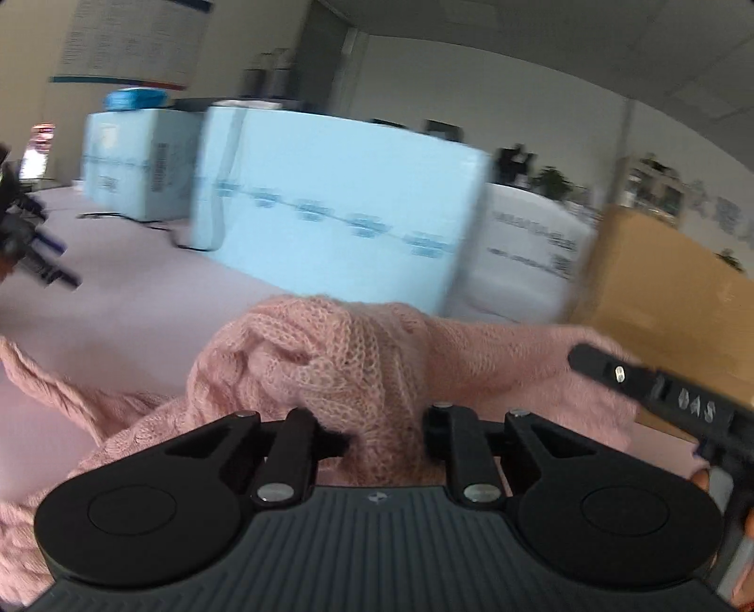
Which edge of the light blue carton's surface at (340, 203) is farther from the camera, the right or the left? The left edge.
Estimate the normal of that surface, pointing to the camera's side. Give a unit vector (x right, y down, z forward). (-0.34, 0.29, -0.89)
